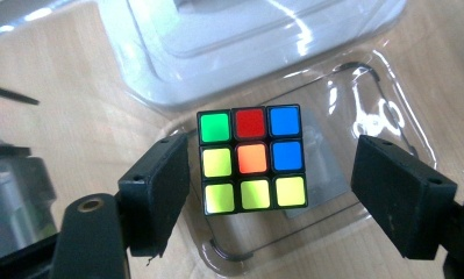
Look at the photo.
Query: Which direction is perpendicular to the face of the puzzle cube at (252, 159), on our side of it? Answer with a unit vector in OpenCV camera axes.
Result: (-0.04, -0.07, -1.00)
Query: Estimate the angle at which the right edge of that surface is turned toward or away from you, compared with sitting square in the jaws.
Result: 0 degrees
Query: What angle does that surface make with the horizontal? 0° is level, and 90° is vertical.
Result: 1 degree
